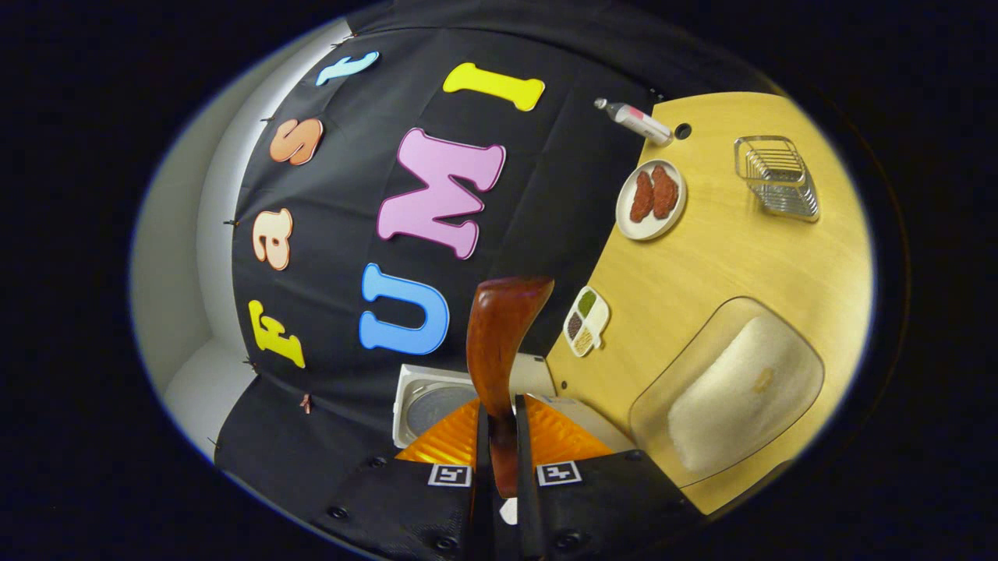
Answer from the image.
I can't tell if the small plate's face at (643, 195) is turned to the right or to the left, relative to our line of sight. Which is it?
left
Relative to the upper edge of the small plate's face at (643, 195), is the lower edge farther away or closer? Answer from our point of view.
closer
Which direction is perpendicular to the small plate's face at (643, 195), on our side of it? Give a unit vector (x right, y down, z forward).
(-0.96, -0.20, -0.17)
